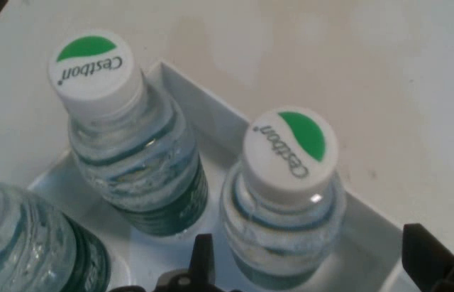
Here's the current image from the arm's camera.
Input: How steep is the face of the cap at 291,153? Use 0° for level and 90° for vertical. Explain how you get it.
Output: Normal (right, down, forward): x=-0.08, y=-0.39, z=-0.92
Up: x=-0.04, y=-0.43, z=-0.90
Result: 3 degrees
